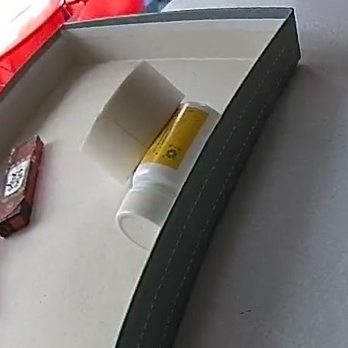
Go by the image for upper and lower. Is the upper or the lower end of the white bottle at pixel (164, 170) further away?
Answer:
the upper end
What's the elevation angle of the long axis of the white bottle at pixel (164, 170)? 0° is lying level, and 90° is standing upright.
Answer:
4°
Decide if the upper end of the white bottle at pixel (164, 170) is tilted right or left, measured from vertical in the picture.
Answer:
right
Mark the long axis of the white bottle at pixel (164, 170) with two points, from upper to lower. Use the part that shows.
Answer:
(202, 101) and (131, 241)
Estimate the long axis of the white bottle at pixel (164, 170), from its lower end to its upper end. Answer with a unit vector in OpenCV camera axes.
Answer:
(0.42, -0.79, 0.45)
